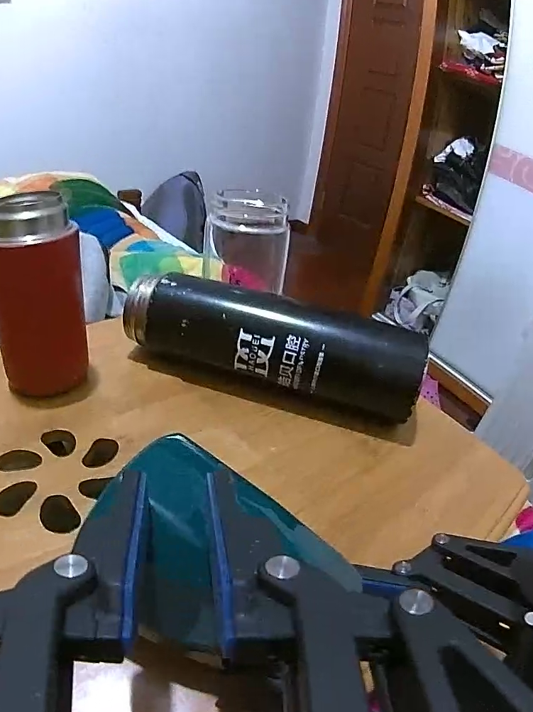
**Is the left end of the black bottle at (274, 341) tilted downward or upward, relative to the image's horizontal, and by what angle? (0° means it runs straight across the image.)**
15° up.

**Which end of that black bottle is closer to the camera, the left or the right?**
Right.

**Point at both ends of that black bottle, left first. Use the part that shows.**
(125, 304) and (421, 383)

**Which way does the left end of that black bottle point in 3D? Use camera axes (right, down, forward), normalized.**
x=-0.96, y=-0.26, z=0.14

